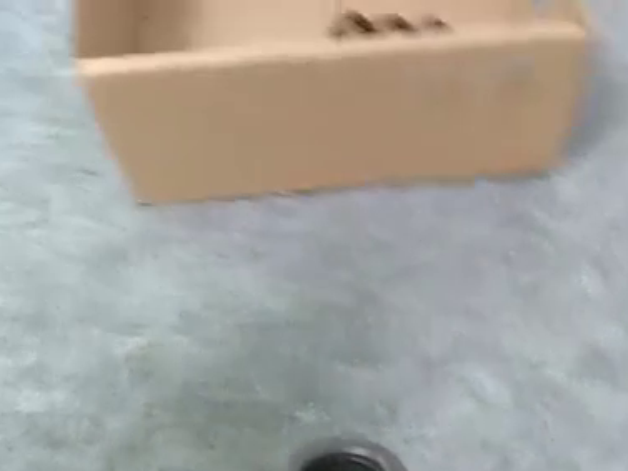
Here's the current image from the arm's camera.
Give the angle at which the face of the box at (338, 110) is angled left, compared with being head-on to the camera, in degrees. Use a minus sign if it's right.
-3

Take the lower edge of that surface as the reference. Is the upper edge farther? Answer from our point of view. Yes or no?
No.

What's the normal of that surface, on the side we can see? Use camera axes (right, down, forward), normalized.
(0.03, 0.75, -0.66)

